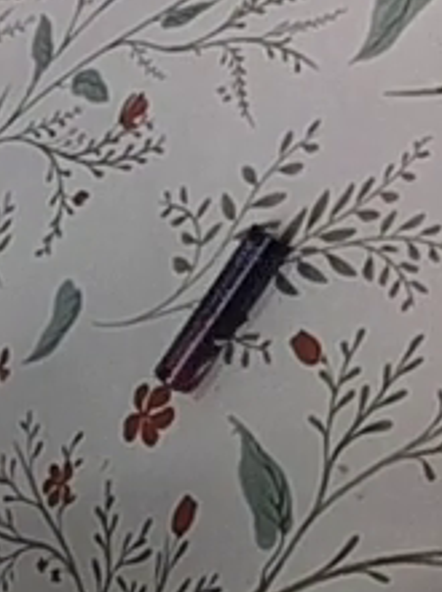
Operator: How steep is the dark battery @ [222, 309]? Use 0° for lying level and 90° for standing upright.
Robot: 0 degrees
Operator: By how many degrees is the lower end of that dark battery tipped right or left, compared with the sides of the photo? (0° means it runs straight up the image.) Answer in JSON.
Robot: {"direction": "left", "degrees": 36}
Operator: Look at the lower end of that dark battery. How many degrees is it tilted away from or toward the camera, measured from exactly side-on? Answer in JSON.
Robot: {"direction": "away", "degrees": 11}
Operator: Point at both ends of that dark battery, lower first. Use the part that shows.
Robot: [167, 386] and [277, 232]
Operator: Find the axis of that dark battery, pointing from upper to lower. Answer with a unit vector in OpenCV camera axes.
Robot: [-0.57, 0.80, 0.18]
